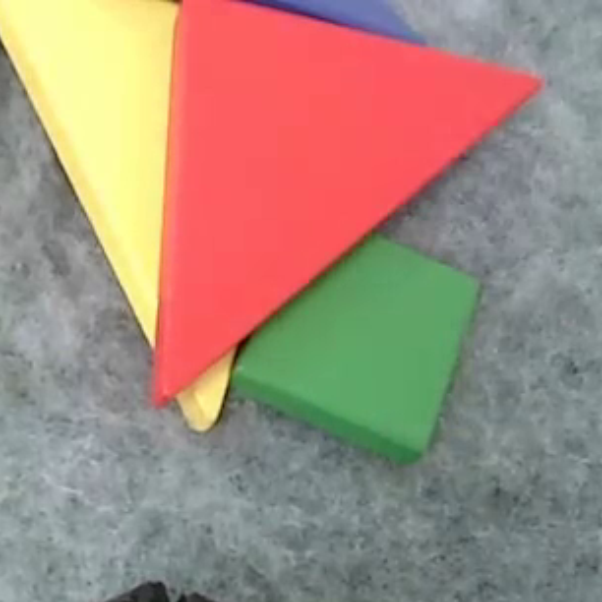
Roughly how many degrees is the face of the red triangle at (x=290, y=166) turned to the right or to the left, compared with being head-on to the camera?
19° to the right.
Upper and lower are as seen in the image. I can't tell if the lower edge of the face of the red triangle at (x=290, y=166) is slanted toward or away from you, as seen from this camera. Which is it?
Toward me.
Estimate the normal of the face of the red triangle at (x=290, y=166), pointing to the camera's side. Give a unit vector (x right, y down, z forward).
[0.31, -0.31, -0.90]
